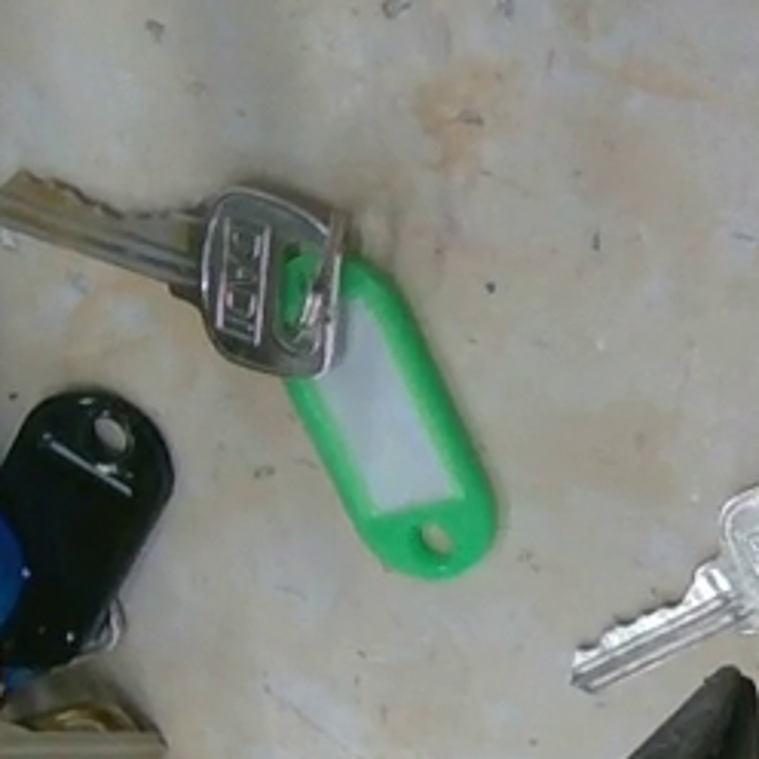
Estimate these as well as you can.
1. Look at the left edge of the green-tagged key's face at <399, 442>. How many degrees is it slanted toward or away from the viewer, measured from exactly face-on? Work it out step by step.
Normal (right, down, forward): [-0.49, 0.29, -0.82]
Result: 30° away
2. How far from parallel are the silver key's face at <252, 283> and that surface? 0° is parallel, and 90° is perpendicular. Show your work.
Normal (right, down, forward): [-0.49, 0.24, -0.84]
Other normal: [-0.49, 0.29, -0.82]
Result: 3°
